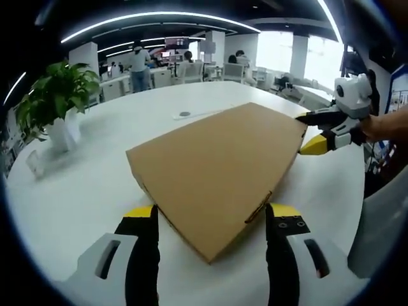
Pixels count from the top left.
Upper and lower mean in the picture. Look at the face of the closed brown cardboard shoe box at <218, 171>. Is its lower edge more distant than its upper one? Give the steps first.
Normal (right, down, forward): x=0.02, y=-0.75, z=-0.66
Result: Nope.
